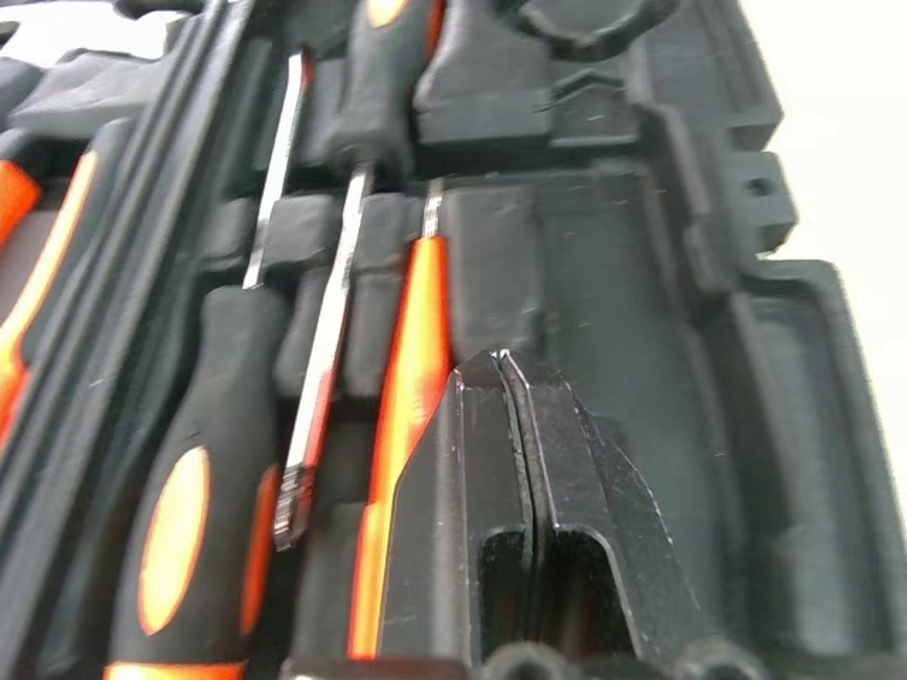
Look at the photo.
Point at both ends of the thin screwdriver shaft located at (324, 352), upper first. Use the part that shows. (363, 161) and (284, 549)
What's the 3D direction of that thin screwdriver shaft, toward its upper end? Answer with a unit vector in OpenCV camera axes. x=0.09, y=-0.90, z=0.43
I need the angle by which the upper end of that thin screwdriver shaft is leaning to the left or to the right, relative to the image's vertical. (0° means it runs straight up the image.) To the right by 12°
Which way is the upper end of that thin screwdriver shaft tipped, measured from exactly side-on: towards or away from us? Away from us
